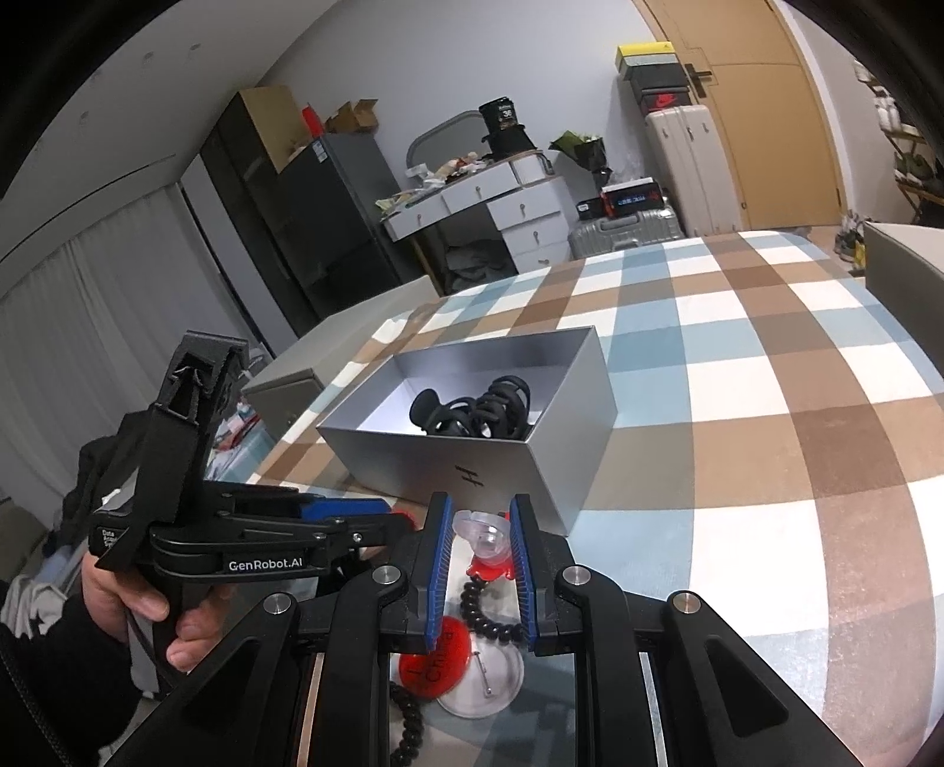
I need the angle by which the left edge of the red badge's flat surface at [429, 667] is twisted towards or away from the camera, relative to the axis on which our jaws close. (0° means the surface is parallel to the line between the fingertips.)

35 degrees away from the camera

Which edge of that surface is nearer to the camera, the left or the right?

the right edge

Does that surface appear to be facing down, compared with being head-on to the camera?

no

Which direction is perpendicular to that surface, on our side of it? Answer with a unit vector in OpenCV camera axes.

x=-0.59, y=-0.70, z=-0.41

